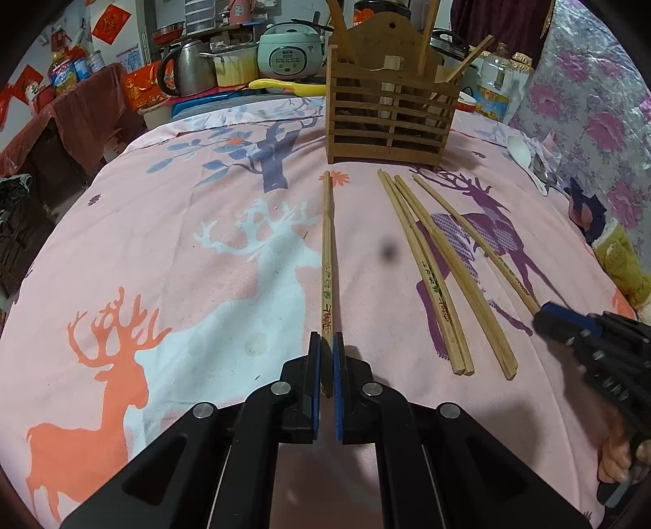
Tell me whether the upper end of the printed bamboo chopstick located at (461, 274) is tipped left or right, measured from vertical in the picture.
left
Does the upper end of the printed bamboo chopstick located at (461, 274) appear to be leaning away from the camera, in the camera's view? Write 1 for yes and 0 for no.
1
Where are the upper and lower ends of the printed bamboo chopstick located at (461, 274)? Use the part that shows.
(394, 178) and (513, 378)
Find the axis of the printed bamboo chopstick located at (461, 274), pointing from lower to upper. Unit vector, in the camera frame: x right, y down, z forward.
(-0.22, -0.75, 0.62)
